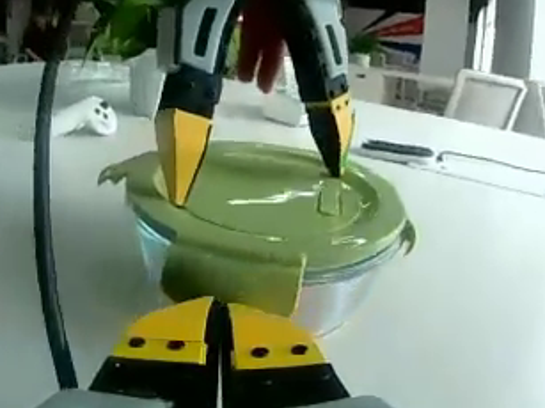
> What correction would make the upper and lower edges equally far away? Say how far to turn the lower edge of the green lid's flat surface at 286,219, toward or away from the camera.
Turn it away from the camera by 66 degrees.
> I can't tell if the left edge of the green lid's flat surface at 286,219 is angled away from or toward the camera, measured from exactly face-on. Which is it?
Toward.
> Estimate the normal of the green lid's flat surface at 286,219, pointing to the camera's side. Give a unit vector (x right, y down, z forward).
x=0.11, y=-0.92, z=-0.38
